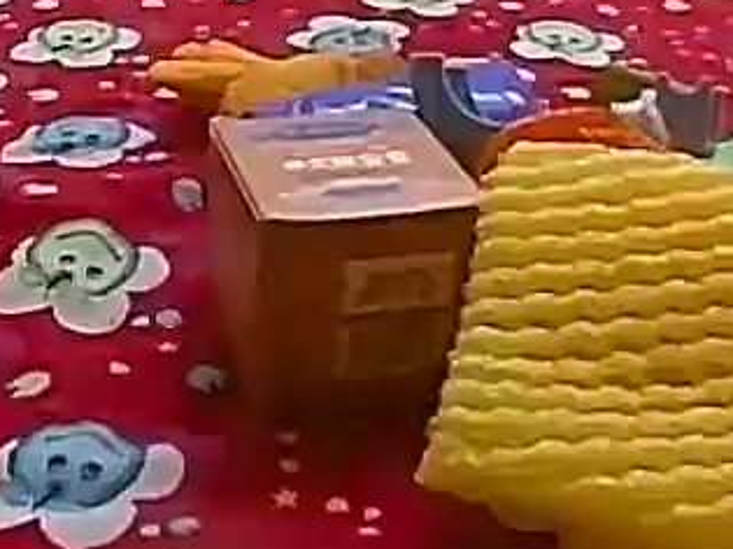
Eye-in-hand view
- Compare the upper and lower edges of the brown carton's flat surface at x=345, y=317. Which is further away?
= lower
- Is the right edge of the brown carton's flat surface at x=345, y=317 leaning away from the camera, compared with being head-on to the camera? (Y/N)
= Y
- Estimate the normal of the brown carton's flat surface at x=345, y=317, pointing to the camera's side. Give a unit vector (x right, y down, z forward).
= [0.26, 0.43, -0.86]
